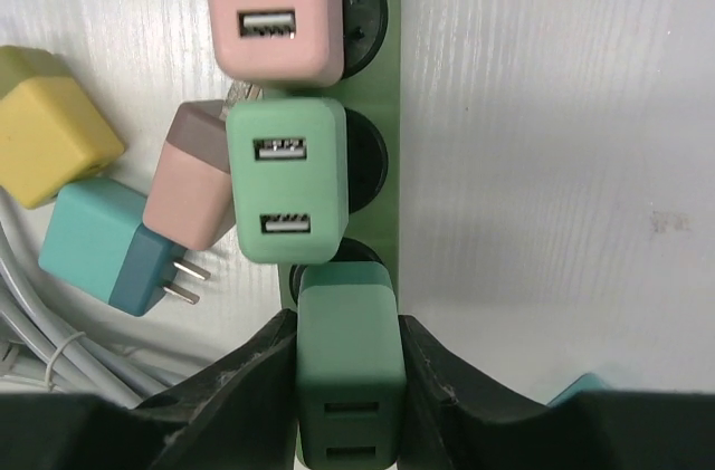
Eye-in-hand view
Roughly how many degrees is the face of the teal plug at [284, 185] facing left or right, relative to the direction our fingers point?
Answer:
left by 3°
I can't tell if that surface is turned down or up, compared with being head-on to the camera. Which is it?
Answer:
down
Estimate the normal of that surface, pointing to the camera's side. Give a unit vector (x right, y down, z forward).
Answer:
[-0.04, 0.28, -0.96]
